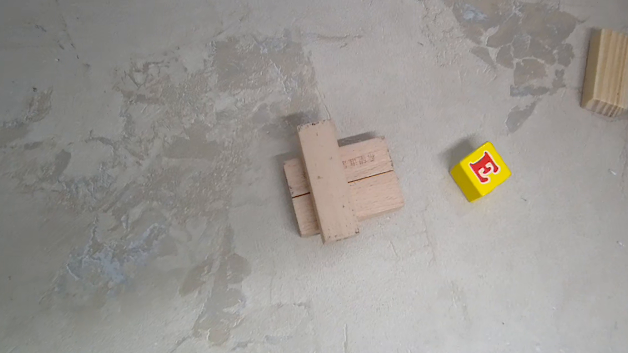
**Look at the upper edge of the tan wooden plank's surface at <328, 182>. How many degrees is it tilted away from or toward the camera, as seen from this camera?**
18° away from the camera.

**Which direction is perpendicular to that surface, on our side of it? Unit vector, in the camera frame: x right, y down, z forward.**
(0.04, -0.31, -0.95)

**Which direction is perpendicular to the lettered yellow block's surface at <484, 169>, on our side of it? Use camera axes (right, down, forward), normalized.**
(0.01, -0.30, -0.95)

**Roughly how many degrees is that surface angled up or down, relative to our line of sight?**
20° up.

